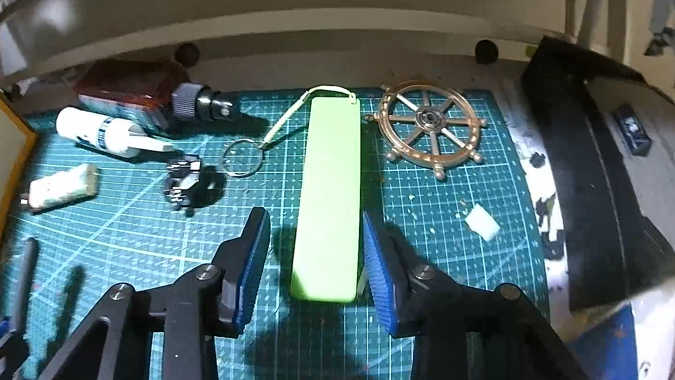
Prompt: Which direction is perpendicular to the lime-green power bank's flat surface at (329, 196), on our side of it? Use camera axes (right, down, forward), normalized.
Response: x=0.01, y=-0.44, z=-0.90

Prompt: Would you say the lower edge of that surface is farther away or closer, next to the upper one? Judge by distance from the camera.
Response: closer

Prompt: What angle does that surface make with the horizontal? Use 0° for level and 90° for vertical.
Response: 3°

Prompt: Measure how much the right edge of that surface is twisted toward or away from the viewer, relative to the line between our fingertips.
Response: toward by 4°

